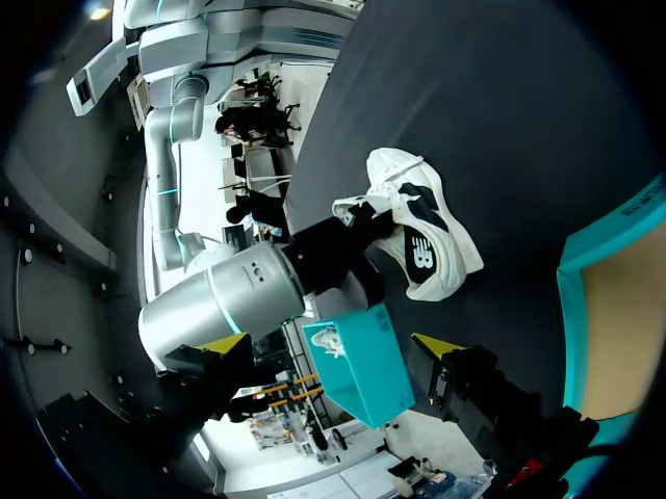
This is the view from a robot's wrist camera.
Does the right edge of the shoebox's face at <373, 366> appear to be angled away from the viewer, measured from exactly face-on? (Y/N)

Y

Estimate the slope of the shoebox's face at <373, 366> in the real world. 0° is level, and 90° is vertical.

89 deg.

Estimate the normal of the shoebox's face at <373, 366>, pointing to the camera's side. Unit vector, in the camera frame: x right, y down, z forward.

[0.35, -0.35, -0.87]

